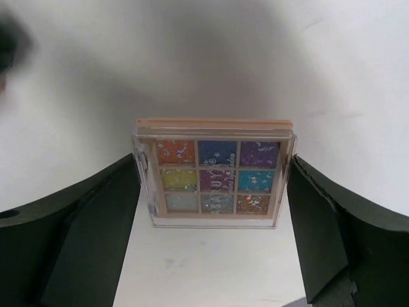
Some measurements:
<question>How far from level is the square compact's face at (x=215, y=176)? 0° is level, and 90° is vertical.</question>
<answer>2 degrees</answer>
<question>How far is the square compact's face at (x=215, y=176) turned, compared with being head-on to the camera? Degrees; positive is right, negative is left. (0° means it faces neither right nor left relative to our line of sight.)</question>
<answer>0</answer>
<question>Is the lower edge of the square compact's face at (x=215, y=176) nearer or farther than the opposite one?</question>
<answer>farther</answer>
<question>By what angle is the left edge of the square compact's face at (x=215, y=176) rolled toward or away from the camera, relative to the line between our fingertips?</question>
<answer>toward by 2 degrees</answer>
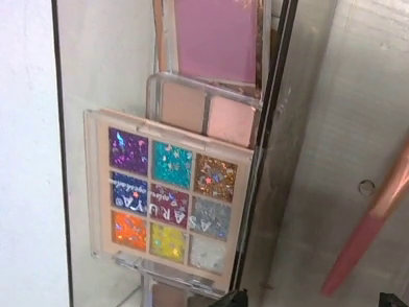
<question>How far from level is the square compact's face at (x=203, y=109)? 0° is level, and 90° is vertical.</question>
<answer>19 degrees</answer>
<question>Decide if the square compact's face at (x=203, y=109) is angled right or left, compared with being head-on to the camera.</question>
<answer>left</answer>
